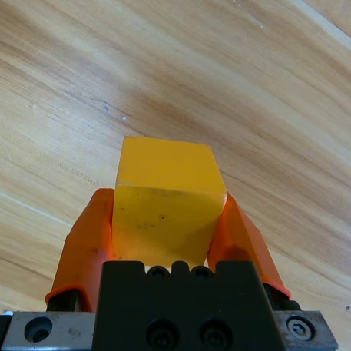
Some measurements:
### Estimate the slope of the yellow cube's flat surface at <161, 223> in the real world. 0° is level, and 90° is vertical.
6°

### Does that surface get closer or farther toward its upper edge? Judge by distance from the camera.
Closer

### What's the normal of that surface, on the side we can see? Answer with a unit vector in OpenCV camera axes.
x=0.08, y=0.50, z=-0.86

